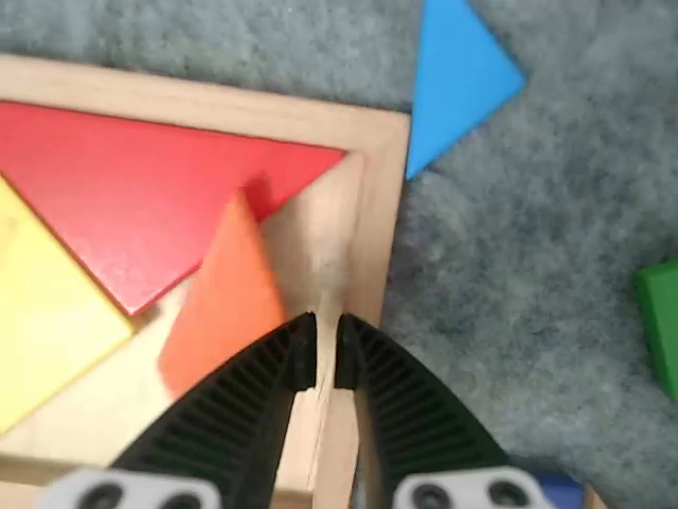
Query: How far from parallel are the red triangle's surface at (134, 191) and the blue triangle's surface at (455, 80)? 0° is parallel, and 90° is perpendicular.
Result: 3 degrees
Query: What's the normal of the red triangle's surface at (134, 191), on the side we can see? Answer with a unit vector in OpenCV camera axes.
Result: [-0.03, 0.16, -0.99]
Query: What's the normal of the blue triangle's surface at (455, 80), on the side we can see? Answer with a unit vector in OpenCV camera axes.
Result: [-0.07, 0.20, -0.98]
